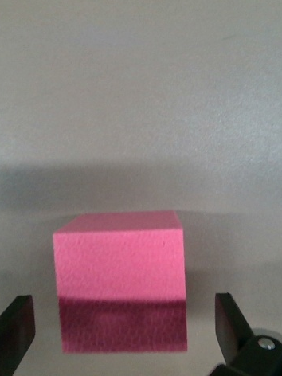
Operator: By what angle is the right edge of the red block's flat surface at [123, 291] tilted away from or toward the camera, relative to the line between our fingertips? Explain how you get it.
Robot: Normal (right, down, forward): (-0.06, 0.07, -1.00)
Line between the fingertips: (1.00, -0.01, -0.01)
Result: 3 degrees toward the camera.
